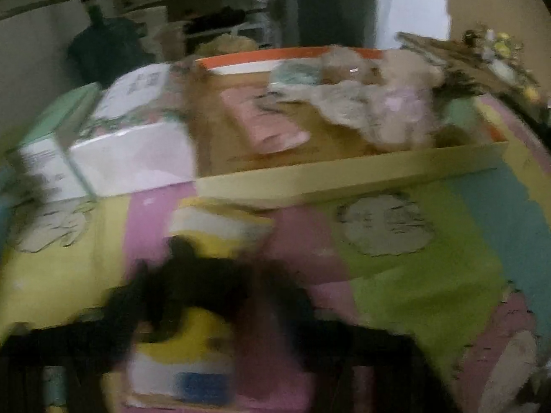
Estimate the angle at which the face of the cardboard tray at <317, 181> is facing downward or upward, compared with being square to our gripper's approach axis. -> Down by 33°.
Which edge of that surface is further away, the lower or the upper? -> Lower.
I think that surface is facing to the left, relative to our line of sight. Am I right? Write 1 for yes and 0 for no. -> 0
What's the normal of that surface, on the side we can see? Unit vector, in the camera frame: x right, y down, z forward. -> [0.21, 0.77, -0.60]
